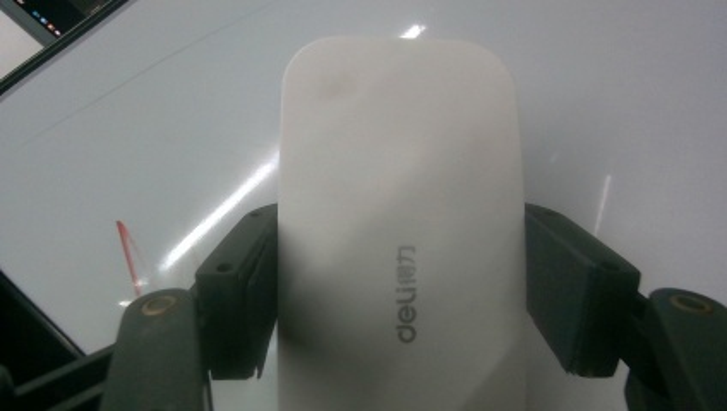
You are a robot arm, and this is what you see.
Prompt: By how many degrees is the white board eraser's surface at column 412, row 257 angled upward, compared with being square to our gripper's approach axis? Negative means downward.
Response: 24

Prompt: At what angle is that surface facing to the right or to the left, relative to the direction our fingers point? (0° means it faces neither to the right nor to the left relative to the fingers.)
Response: 4 deg to the right

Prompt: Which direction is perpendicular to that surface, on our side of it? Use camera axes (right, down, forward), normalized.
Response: x=0.06, y=-0.12, z=-0.99

